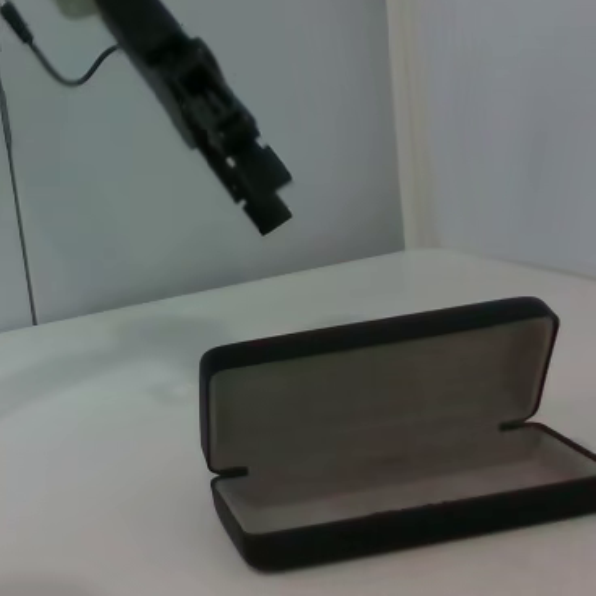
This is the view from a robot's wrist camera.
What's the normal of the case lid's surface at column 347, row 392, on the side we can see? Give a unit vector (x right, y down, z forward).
(0.31, 0.56, -0.77)

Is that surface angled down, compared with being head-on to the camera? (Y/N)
Y

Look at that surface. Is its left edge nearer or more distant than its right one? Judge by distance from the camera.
Nearer

